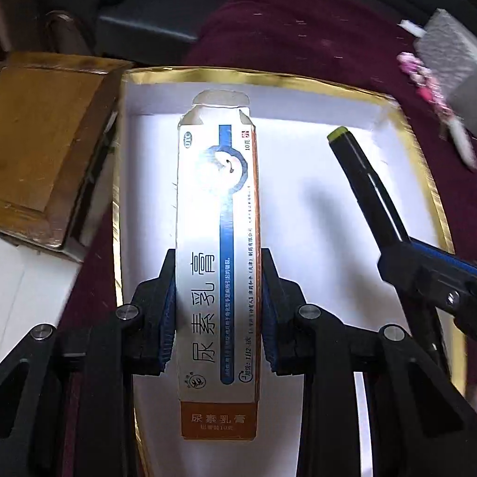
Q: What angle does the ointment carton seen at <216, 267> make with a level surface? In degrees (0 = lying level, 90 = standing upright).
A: 11 degrees
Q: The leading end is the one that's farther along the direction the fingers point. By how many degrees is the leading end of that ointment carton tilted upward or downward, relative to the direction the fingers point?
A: Upward by 61 degrees
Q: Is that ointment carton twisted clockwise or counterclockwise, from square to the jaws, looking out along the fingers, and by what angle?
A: Counterclockwise by 1 degree
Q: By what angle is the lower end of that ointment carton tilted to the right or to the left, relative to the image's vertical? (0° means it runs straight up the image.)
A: To the right by 1 degree
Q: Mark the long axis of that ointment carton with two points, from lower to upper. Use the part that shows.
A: <219, 441> and <214, 89>
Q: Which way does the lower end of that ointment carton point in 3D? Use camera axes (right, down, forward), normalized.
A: [0.03, 1.00, -0.05]
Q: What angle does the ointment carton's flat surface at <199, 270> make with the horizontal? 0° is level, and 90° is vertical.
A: 17 degrees
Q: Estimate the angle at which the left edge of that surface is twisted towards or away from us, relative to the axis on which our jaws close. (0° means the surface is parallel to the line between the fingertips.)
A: Away from us by 1 degree
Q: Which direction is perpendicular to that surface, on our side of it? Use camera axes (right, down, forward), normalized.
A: [0.07, -0.06, -1.00]
